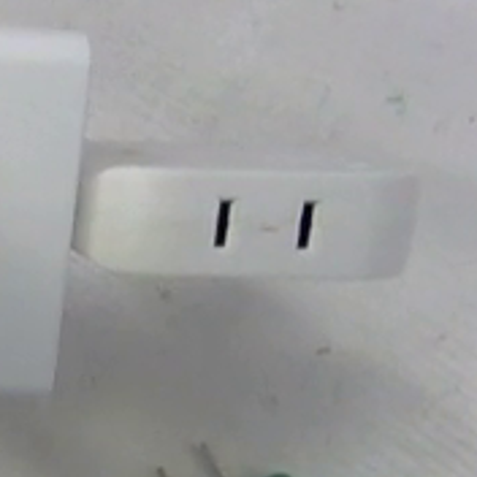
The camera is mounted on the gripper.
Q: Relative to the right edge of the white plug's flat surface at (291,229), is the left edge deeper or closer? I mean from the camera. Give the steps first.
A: Normal (right, down, forward): [0.62, 0.07, -0.78]
Result: closer
